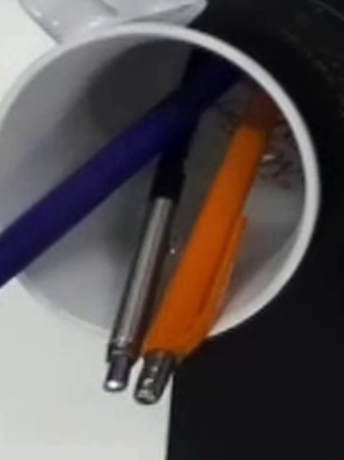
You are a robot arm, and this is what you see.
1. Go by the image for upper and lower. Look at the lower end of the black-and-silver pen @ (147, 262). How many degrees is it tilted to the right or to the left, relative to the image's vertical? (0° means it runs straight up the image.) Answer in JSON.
{"direction": "left", "degrees": 15}
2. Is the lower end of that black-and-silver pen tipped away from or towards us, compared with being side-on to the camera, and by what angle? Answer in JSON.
{"direction": "towards", "degrees": 33}
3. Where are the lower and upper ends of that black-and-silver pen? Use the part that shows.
(113, 392) and (180, 140)
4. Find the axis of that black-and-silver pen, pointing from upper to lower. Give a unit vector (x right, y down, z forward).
(-0.16, 0.81, -0.57)
